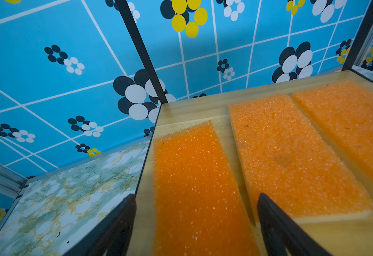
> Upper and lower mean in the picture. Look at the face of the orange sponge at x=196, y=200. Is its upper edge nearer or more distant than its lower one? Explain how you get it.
Normal (right, down, forward): [-0.26, -0.68, -0.68]
Result: More distant
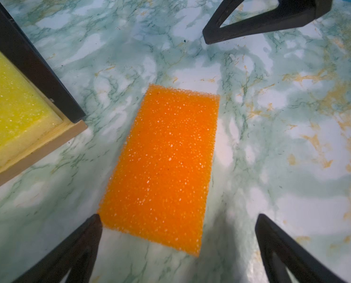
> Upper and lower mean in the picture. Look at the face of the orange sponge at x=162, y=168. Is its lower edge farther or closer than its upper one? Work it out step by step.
Normal (right, down, forward): [0.00, -0.45, -0.89]
Result: Closer
